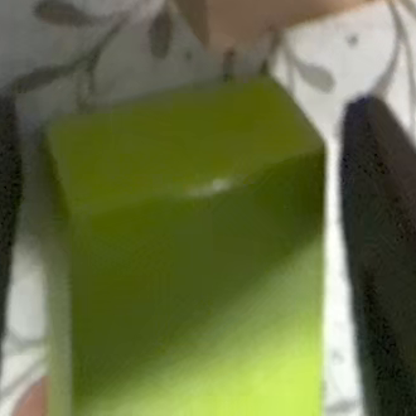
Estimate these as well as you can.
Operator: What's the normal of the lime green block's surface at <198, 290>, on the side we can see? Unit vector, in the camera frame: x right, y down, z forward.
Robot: (0.35, 0.58, -0.74)
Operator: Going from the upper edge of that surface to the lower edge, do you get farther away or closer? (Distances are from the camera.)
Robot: farther away
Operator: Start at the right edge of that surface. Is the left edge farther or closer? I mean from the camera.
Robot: closer
